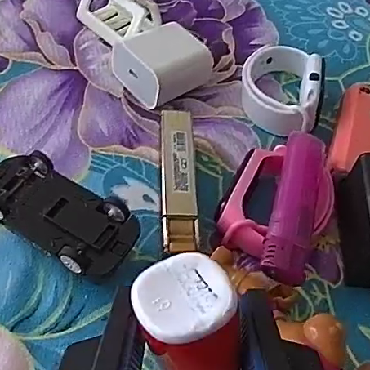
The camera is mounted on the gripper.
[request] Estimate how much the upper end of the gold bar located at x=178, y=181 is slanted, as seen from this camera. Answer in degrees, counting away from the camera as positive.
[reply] 37
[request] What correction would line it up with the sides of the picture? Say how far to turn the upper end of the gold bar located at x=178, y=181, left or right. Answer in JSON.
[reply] {"turn": "right", "degrees": 3}
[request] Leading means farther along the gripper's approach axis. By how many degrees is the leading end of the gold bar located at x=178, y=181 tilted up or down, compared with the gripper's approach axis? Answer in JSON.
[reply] {"direction": "up", "degrees": 37}
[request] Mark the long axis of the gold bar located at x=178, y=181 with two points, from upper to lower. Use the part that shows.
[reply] x=174, y=110 and x=183, y=253
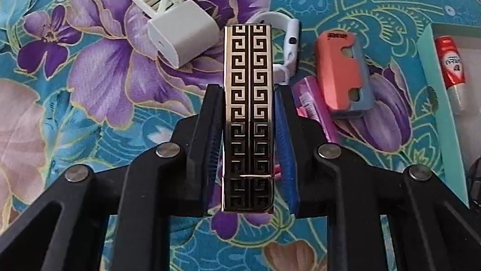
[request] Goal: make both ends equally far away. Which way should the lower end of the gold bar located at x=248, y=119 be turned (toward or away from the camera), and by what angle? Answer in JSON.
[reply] {"turn": "away", "degrees": 4}
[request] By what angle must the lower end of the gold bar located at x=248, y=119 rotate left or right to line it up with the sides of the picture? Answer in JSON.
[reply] {"turn": "none", "degrees": 0}
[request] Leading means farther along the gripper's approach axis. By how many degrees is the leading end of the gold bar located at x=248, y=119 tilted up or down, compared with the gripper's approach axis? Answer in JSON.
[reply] {"direction": "up", "degrees": 51}
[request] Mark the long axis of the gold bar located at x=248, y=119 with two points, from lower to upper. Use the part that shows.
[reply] x=247, y=212 and x=249, y=24
